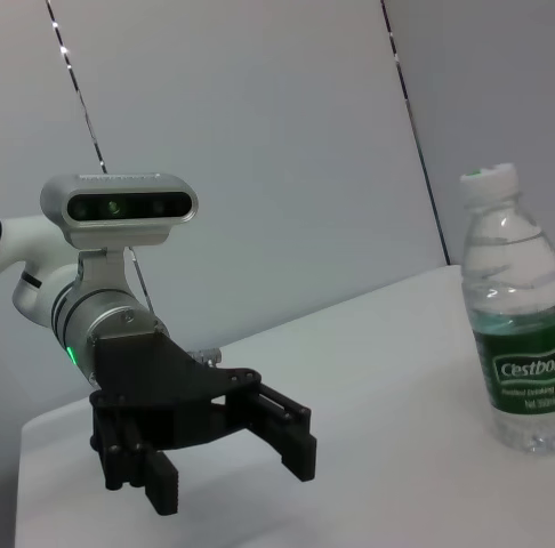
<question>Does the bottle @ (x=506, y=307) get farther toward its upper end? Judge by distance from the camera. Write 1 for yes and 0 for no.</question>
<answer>0</answer>
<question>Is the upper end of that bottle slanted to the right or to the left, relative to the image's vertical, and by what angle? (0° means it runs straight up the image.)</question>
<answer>left by 6°</answer>
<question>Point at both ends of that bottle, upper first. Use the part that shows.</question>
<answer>(x=493, y=166) and (x=521, y=452)</answer>
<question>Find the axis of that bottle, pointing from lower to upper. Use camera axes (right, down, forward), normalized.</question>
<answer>(-0.13, -0.98, -0.12)</answer>
